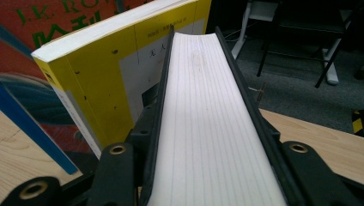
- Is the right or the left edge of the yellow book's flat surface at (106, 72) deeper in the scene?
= The right edge.
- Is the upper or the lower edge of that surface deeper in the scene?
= The lower edge.
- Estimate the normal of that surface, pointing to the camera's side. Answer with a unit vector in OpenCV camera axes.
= [0.82, 0.43, -0.39]
